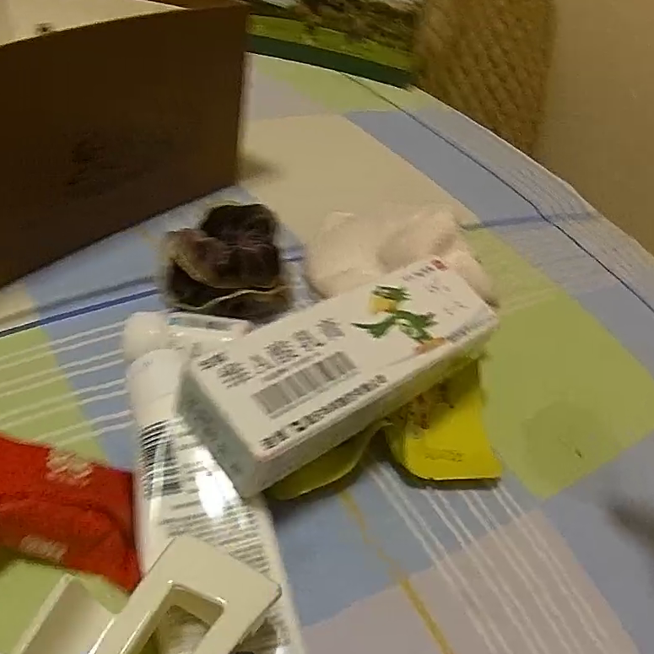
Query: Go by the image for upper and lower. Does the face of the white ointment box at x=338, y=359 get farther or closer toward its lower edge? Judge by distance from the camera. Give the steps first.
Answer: Normal (right, down, forward): x=0.31, y=-0.63, z=-0.71
Result: closer
